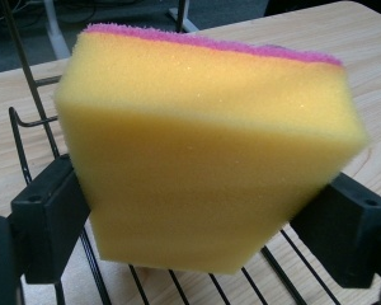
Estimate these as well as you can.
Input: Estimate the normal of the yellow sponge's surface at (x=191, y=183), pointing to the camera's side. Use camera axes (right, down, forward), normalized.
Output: [-0.03, 0.77, -0.63]
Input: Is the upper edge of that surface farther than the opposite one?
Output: nope
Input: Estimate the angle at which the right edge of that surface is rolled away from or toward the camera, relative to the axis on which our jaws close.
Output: toward by 6 deg
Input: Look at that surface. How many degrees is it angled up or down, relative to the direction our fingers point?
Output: down by 34 deg
